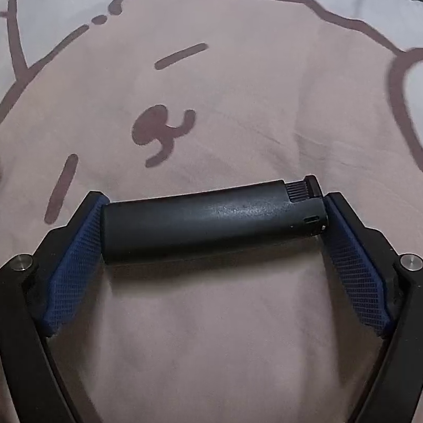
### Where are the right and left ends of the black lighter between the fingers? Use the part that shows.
325,200 and 99,237

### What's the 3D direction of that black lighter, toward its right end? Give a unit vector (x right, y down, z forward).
x=0.98, y=-0.16, z=0.06

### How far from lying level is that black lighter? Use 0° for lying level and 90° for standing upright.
6°

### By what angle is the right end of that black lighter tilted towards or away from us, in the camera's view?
4° away

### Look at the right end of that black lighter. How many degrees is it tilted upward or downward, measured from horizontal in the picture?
9° up

